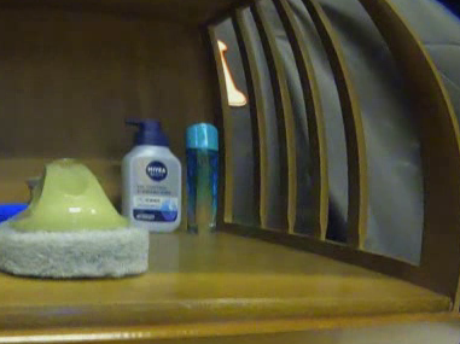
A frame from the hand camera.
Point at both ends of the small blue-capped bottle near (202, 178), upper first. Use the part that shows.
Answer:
(200, 123) and (201, 233)
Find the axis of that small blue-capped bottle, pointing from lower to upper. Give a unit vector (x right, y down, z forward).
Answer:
[0.04, -1.00, 0.07]
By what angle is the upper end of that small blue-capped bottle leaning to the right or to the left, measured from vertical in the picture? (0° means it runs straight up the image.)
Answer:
left by 1°
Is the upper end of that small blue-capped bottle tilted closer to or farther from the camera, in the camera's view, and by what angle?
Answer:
farther by 3°
